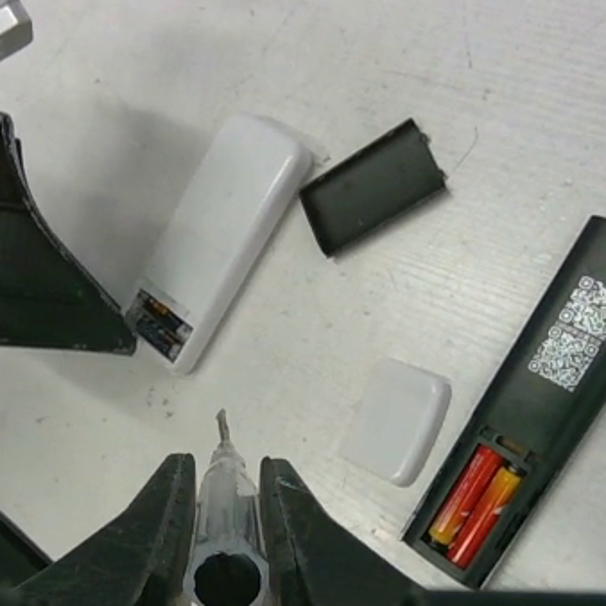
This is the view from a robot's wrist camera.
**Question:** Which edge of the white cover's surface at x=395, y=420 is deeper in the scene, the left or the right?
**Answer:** left

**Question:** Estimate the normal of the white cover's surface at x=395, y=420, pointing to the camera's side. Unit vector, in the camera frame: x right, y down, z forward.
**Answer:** (-0.53, -0.24, -0.81)

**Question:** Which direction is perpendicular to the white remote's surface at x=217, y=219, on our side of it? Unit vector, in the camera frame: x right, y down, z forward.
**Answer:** (-0.46, -0.19, -0.86)

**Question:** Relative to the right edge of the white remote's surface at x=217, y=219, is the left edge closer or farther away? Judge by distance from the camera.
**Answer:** farther away

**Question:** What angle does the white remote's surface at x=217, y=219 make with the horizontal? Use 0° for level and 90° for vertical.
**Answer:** 1°

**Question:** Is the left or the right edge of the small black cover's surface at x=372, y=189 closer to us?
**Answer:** right

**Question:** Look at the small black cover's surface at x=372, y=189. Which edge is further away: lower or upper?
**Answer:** upper

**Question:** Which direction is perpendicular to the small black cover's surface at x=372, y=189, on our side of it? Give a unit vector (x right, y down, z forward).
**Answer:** (-0.45, -0.25, -0.86)

